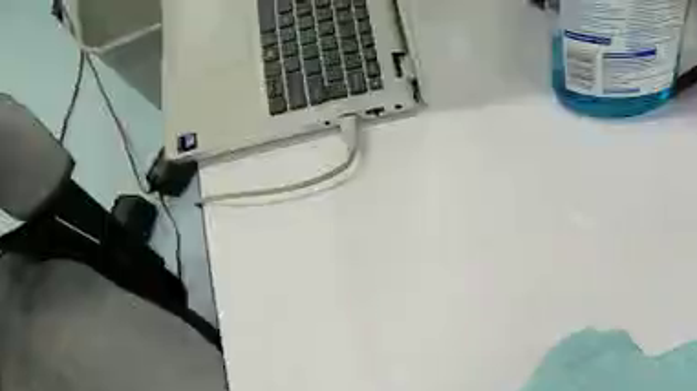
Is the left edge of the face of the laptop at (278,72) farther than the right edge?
Yes

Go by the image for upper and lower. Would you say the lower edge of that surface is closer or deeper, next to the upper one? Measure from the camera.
Closer

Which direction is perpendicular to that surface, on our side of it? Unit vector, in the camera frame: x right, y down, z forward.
(-0.39, -0.60, -0.70)

